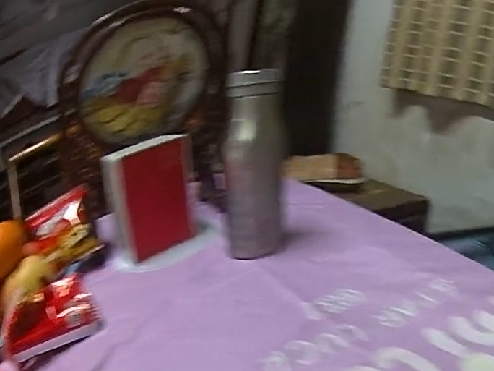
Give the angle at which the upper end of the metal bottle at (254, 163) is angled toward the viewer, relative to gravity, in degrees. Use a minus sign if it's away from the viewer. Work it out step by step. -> Ends: upper (256, 69); lower (259, 258)
Axis, lower to upper (right, down, forward): [-0.10, -0.99, -0.12]
Up: [-0.14, -0.96, -0.25]
Result: -8
